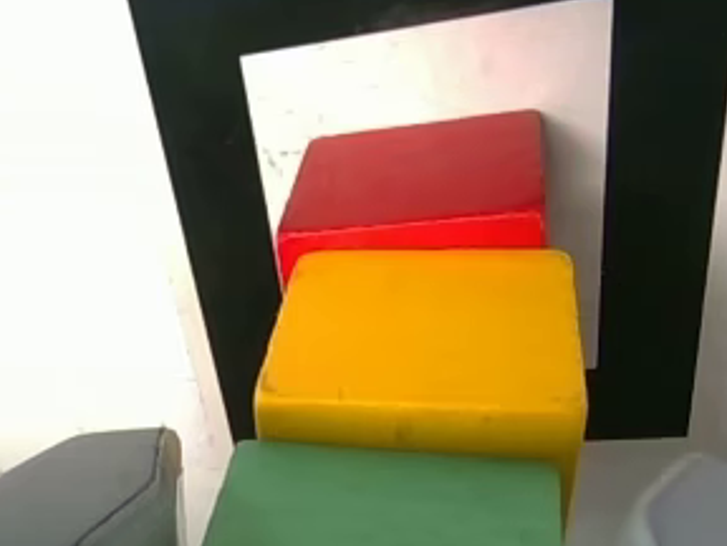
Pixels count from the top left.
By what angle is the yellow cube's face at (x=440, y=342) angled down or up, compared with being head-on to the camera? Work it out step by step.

Normal (right, down, forward): [-0.05, -0.87, -0.48]
Result: up by 57°

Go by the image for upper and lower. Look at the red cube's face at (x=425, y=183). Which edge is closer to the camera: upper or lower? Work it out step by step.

Normal (right, down, forward): [-0.12, -0.88, -0.46]
Result: lower

